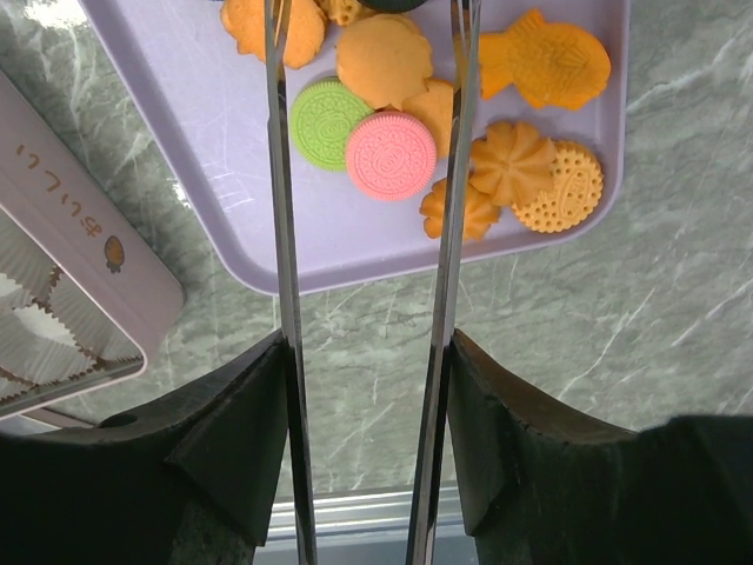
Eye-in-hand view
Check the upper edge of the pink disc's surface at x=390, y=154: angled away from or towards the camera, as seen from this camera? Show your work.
Normal (right, down, forward): x=-0.04, y=0.61, z=-0.79
Result: towards the camera
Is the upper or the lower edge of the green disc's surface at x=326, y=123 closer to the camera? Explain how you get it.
Normal (right, down, forward): x=-0.07, y=0.60, z=-0.80
Result: the upper edge
